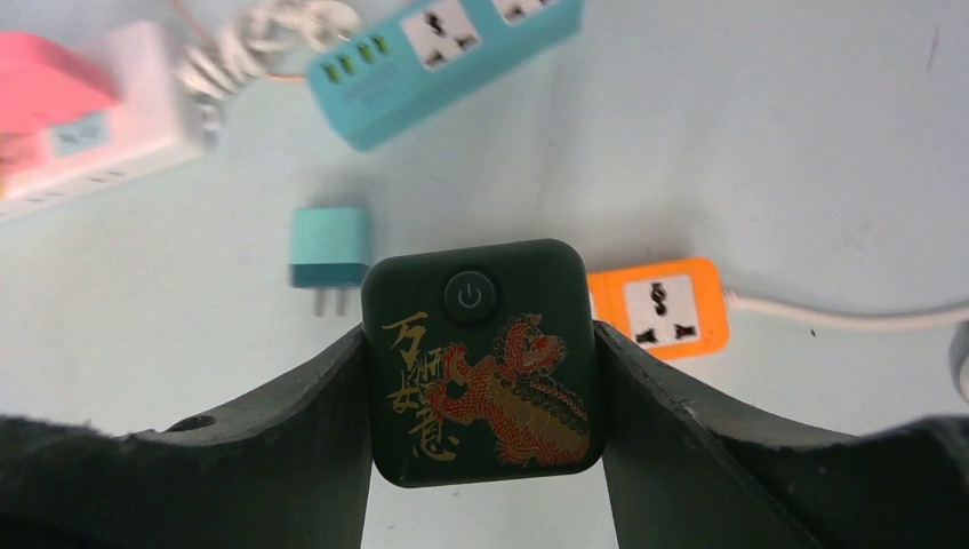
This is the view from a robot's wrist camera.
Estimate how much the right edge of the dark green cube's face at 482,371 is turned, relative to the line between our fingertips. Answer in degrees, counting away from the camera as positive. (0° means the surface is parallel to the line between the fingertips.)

-3

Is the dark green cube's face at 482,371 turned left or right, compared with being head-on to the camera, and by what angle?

Left by 4°

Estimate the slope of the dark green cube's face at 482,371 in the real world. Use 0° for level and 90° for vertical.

8°

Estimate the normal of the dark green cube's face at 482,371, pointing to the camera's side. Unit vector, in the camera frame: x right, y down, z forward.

(-0.06, -0.22, -0.97)

